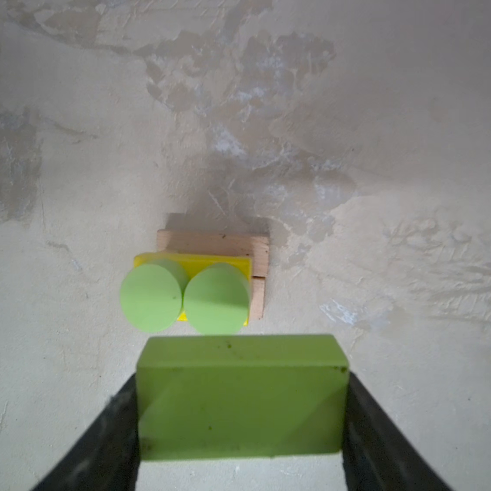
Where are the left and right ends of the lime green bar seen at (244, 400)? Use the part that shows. (133, 408) and (354, 392)
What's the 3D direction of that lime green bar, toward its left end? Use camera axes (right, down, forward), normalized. (-1.00, 0.05, -0.05)
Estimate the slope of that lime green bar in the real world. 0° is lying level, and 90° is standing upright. 8°.
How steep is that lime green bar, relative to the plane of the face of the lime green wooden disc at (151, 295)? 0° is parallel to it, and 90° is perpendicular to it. 9°.
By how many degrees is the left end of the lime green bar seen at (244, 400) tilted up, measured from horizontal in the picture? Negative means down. -4
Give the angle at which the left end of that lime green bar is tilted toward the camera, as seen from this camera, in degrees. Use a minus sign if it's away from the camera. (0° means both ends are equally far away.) 1
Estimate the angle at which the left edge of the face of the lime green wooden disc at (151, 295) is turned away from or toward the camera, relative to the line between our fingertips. Away by 8°.
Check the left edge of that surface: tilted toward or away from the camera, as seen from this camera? Away.
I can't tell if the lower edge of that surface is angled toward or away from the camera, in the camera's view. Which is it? Away.
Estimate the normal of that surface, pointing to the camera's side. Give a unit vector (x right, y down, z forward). (-0.11, 0.11, -0.99)
